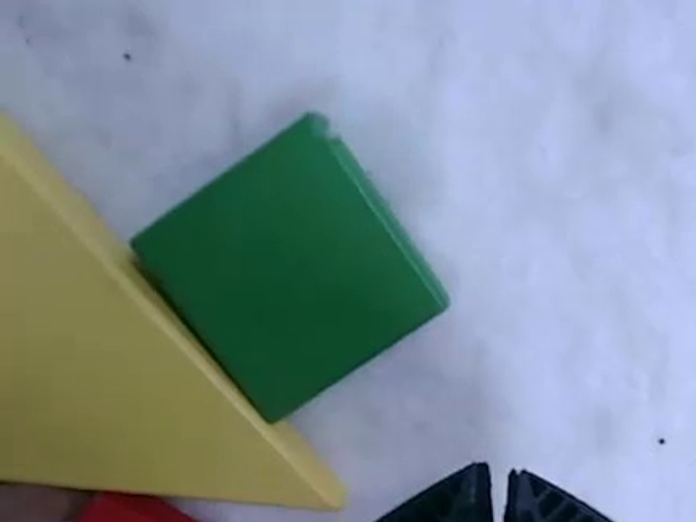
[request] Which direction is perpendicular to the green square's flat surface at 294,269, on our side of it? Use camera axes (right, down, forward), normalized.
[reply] (-0.19, 0.06, -0.98)
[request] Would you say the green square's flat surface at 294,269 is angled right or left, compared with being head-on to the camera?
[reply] Left
